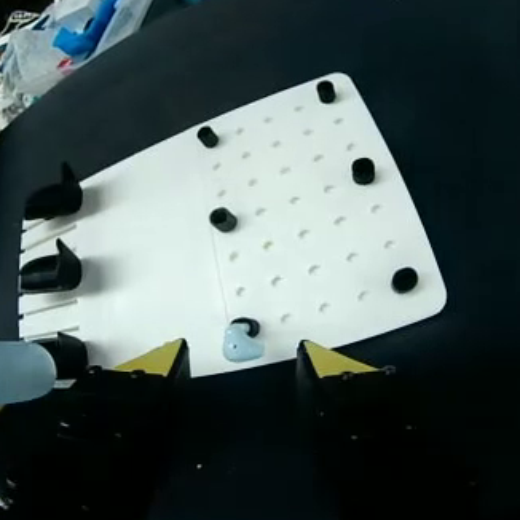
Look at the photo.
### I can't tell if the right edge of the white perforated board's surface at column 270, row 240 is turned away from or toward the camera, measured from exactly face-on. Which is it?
Toward.

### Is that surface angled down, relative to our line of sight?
No.

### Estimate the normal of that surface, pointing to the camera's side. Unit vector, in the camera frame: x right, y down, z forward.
x=-0.30, y=-0.22, z=-0.93

